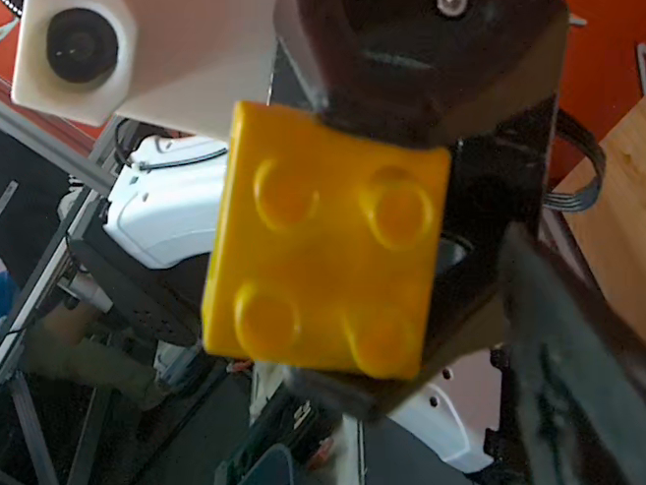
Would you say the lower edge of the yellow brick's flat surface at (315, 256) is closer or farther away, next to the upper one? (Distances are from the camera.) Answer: farther away
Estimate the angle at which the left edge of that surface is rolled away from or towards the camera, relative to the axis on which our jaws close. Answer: away by 1 degree
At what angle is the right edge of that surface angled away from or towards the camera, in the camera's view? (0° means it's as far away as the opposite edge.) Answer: away by 5 degrees
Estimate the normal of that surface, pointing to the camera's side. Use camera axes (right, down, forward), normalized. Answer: (0.09, 0.28, -0.96)
